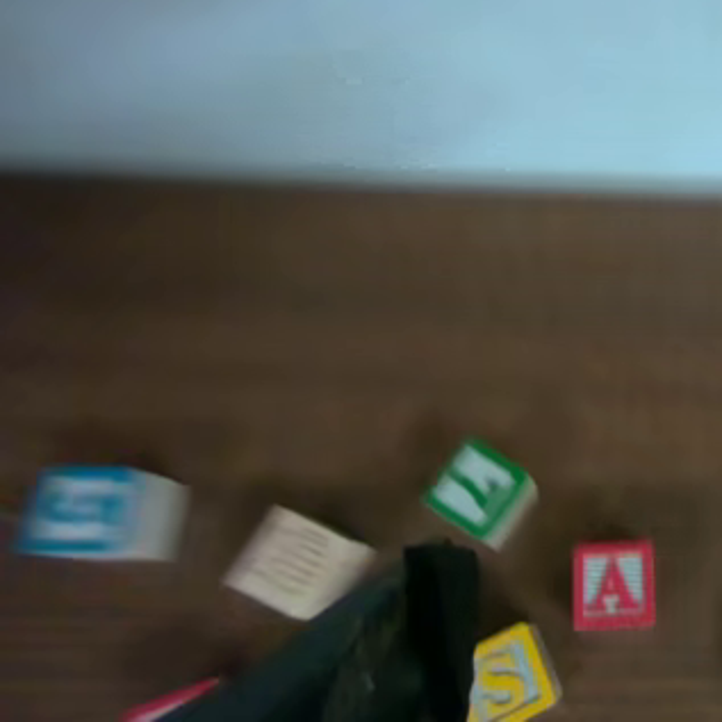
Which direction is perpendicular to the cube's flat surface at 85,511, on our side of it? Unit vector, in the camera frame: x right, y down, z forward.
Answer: (-0.28, -0.34, -0.90)
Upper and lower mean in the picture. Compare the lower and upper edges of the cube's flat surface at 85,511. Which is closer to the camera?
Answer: Lower.
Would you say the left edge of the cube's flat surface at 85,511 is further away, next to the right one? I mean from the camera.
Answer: Yes.
